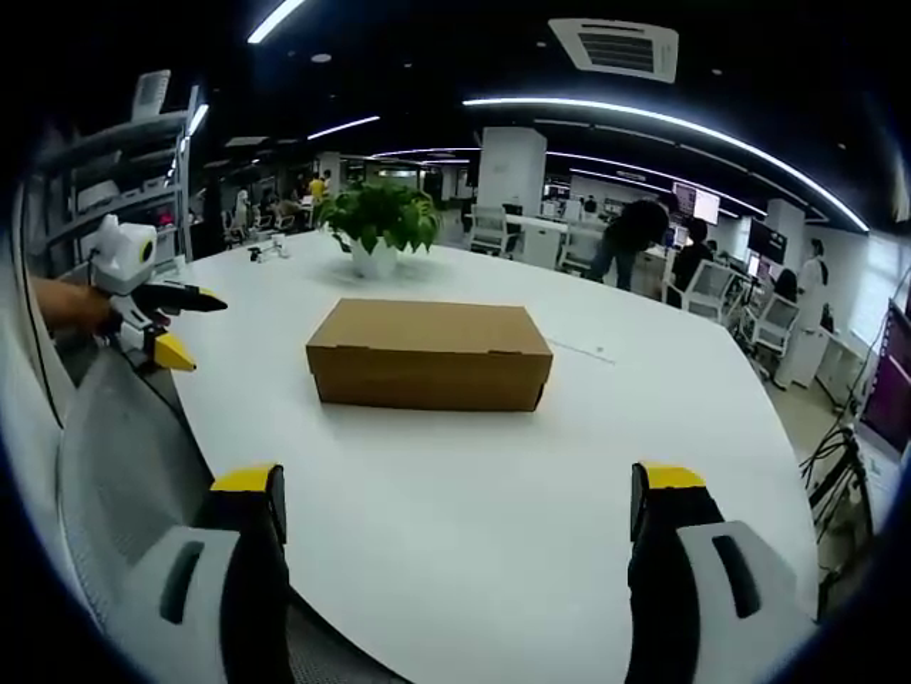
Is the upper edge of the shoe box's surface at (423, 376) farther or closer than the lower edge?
Closer.
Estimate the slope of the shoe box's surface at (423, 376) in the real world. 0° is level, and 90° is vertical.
89 degrees.
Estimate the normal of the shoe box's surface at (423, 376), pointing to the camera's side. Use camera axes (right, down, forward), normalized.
(0.03, 0.50, -0.86)
